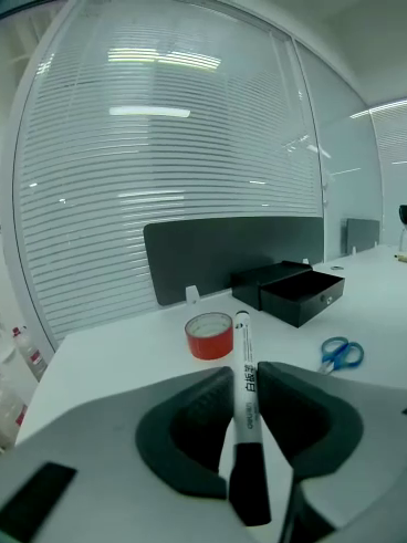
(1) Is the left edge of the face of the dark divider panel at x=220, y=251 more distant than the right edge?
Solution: No
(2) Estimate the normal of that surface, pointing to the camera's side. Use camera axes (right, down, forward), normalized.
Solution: (0.33, 0.17, -0.93)
